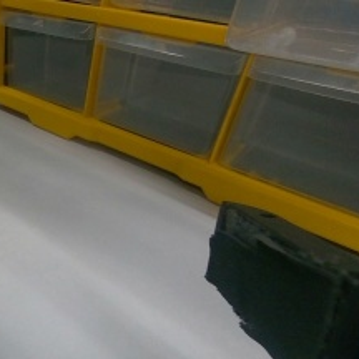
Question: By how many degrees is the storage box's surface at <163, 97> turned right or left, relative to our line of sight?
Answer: 26° left.

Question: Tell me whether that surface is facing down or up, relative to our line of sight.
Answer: Down.

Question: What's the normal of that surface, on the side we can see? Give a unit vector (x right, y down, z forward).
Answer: (-0.41, 0.35, -0.84)

